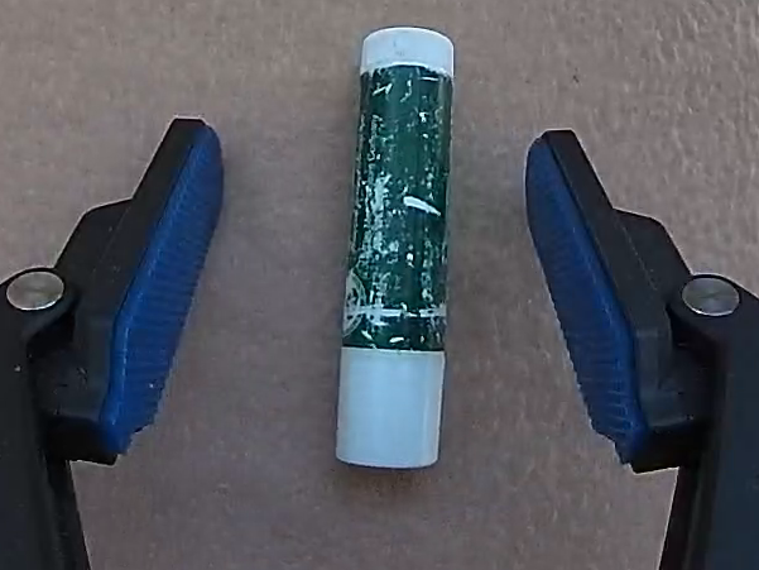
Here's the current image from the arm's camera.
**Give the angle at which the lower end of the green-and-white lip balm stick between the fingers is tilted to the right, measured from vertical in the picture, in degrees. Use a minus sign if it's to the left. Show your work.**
Ends: lower (383, 467); upper (410, 28)
Result: -4

